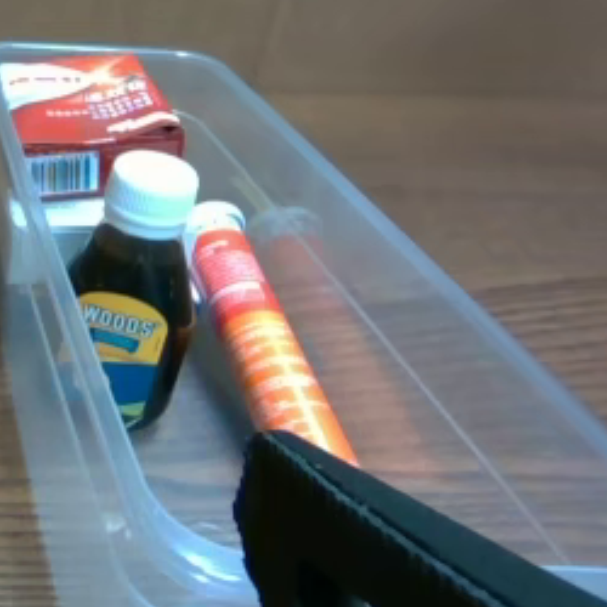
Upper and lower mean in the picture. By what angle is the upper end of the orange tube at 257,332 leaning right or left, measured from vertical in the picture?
26° left
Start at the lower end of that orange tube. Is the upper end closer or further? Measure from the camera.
further
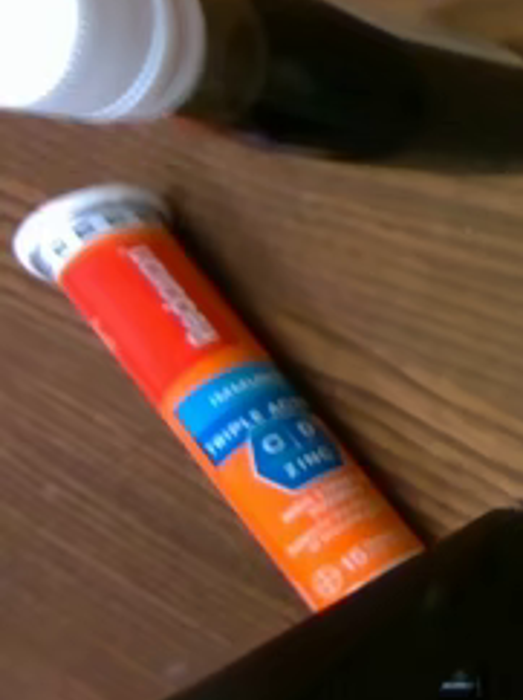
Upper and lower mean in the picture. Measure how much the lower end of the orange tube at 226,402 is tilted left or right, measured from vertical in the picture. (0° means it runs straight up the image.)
37° right
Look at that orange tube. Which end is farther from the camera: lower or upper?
the upper end
